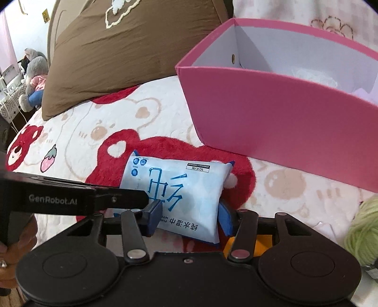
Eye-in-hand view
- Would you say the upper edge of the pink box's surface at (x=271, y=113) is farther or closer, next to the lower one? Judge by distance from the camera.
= Closer
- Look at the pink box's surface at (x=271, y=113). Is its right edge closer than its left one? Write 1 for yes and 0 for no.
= 1
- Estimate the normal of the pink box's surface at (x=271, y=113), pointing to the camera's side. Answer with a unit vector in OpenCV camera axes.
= [-0.42, 0.80, -0.43]
